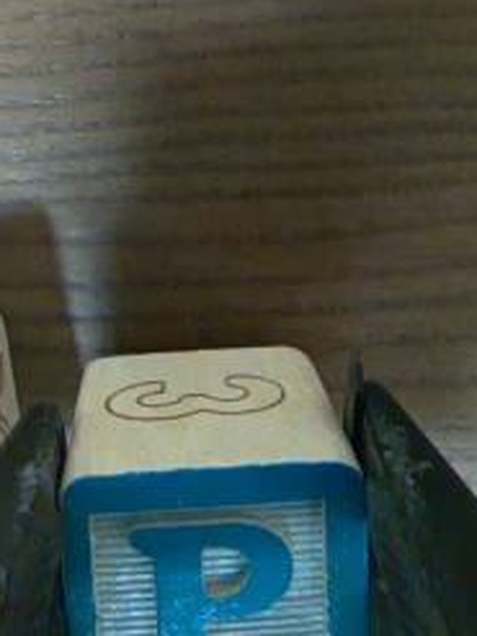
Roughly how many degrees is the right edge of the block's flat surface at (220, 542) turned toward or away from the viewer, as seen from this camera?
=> Away by 3 degrees.
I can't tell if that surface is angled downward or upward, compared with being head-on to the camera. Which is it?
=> Down.
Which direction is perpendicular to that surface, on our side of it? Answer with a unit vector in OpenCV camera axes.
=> x=0.07, y=0.23, z=-0.97
